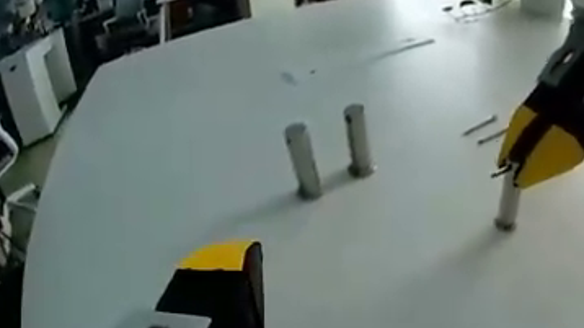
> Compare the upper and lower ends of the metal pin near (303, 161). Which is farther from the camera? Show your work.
Ends: upper (294, 124); lower (313, 199)
Axis, lower to upper (right, down, forward): x=-0.22, y=-0.81, z=-0.54
Result: The lower end
